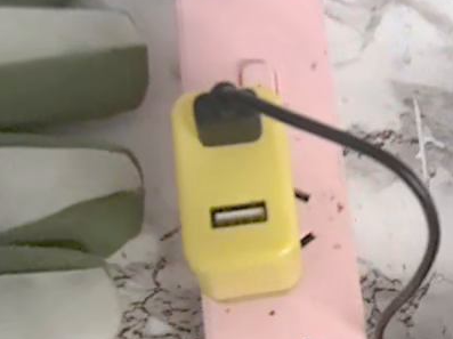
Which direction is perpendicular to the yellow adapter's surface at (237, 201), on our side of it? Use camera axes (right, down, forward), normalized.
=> x=0.00, y=-0.26, z=-0.96
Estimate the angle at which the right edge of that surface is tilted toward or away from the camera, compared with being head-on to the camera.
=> 1° away from the camera
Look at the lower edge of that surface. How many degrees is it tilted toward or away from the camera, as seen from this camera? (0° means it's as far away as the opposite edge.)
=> 13° toward the camera
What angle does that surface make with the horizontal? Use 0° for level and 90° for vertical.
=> 21°
